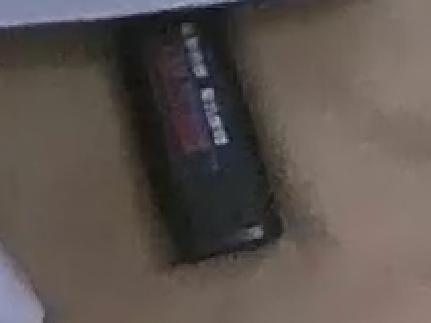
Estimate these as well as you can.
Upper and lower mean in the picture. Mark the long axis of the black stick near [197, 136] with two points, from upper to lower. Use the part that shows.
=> [163, 11] and [231, 261]
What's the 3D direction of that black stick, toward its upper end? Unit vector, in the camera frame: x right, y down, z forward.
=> (-0.26, -0.96, 0.04)
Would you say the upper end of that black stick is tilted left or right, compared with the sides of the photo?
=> left
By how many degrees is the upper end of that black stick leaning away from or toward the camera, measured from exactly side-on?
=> 4 deg away
